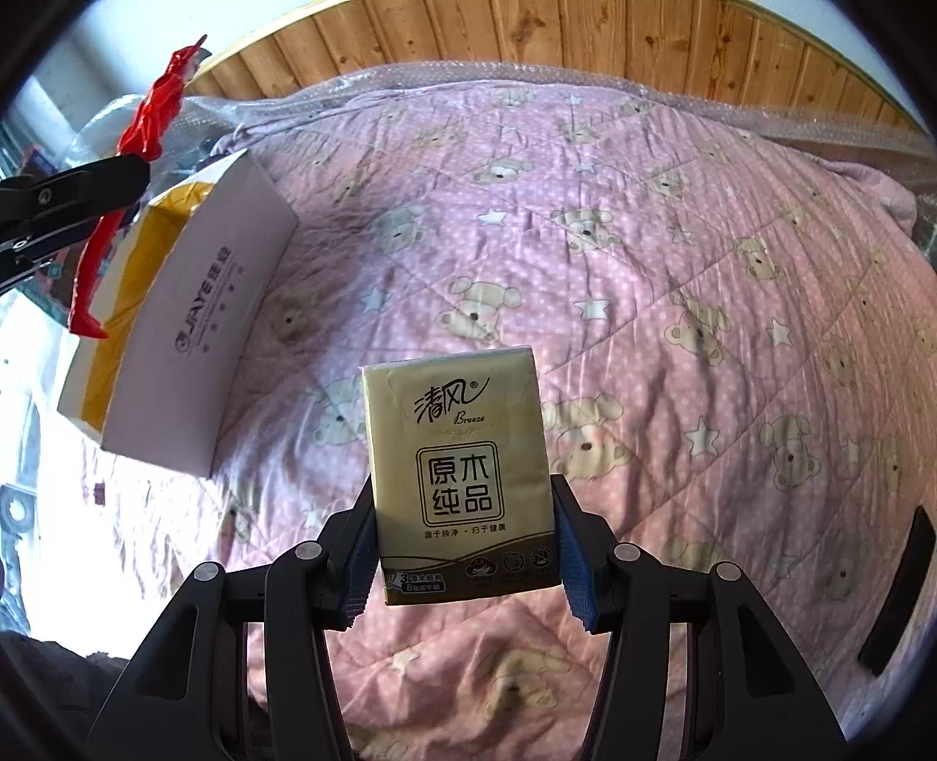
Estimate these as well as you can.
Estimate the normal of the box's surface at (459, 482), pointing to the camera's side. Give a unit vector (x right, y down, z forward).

x=0.00, y=-0.22, z=-0.98

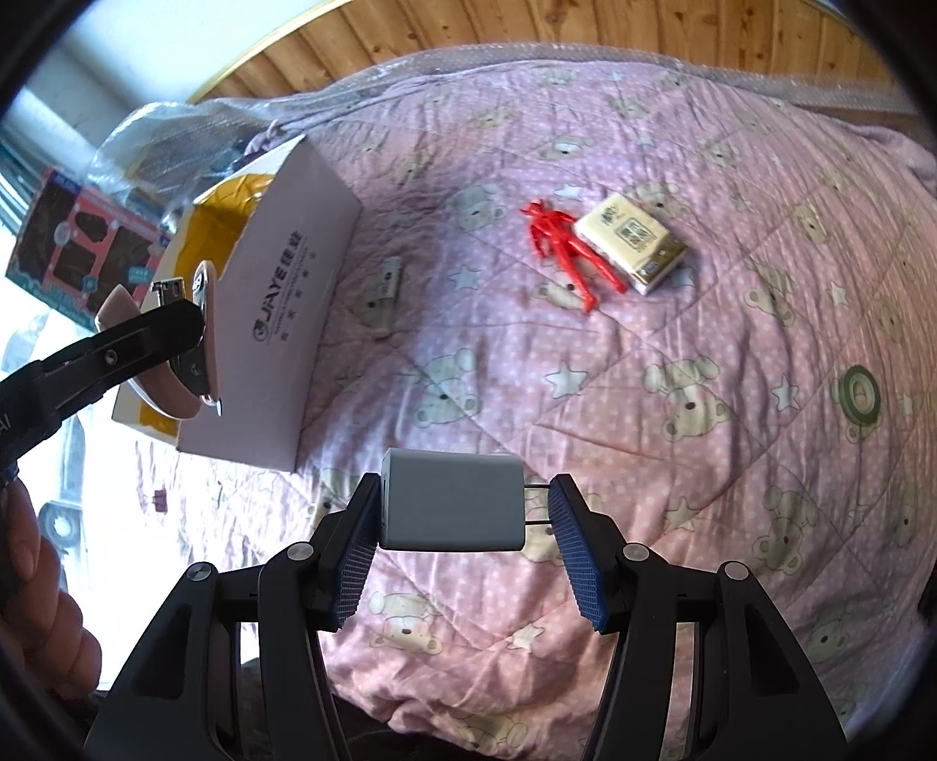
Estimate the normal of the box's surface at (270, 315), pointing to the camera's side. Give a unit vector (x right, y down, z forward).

x=0.95, y=0.01, z=-0.32

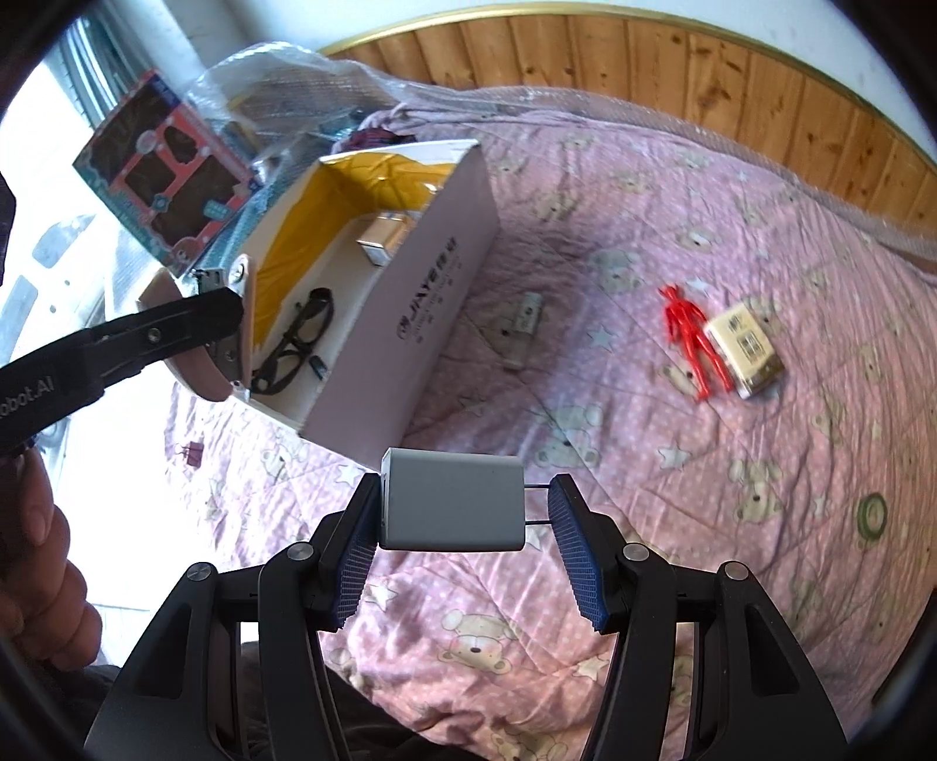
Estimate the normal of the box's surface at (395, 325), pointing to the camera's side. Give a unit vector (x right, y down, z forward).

x=0.90, y=0.24, z=-0.36

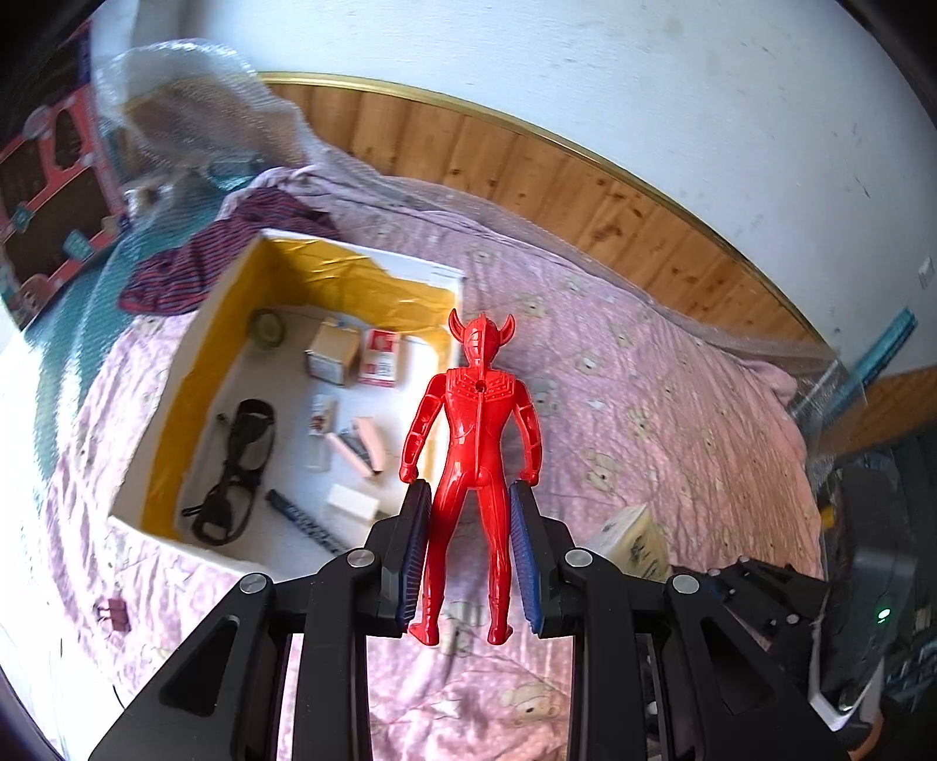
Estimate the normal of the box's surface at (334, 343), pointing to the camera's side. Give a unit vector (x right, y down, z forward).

x=0.31, y=-0.51, z=-0.80

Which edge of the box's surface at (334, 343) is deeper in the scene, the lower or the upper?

The upper edge

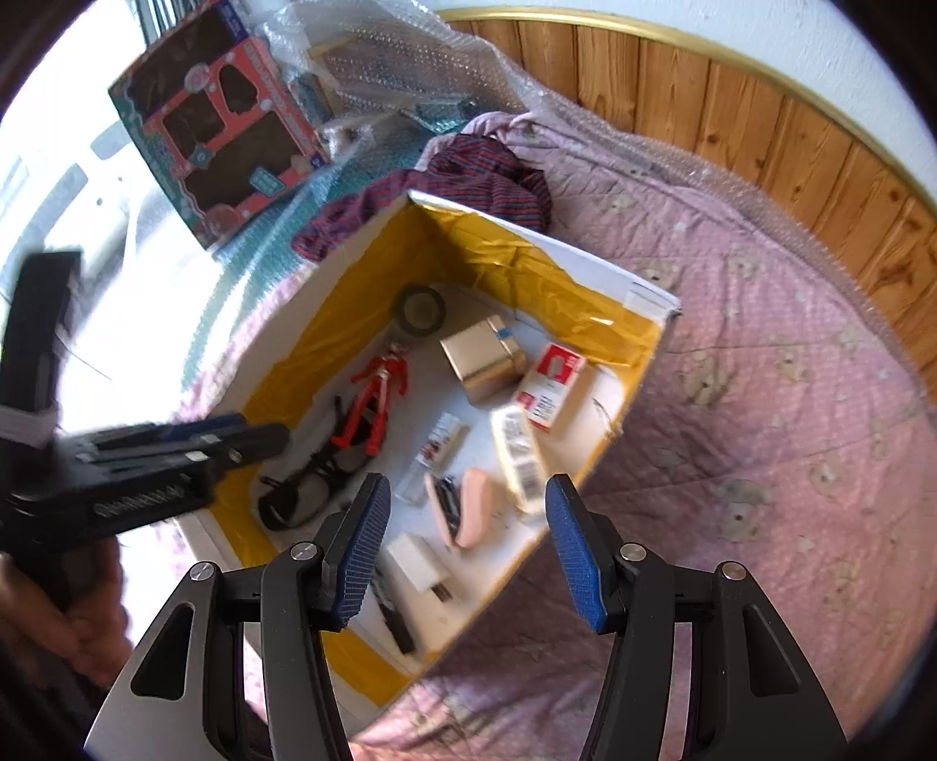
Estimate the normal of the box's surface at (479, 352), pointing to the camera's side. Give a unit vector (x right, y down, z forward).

x=-0.19, y=-0.40, z=-0.90

